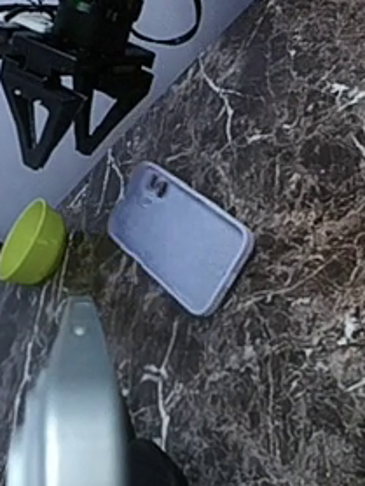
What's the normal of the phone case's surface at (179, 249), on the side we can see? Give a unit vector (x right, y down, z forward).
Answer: x=-0.72, y=-0.45, z=-0.52
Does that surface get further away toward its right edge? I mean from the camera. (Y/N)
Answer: N
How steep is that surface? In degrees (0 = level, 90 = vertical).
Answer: 2°
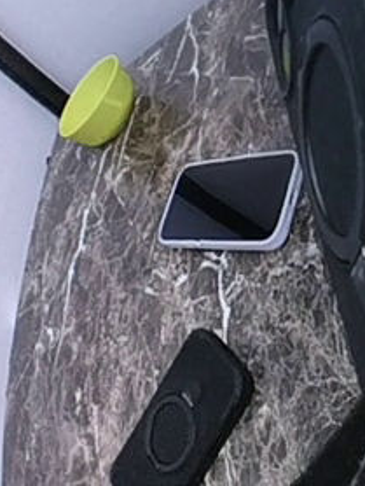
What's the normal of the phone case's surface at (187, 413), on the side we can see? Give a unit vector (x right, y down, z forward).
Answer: x=-0.74, y=-0.41, z=-0.53
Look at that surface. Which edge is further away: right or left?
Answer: the left edge
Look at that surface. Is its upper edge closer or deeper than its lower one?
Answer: deeper
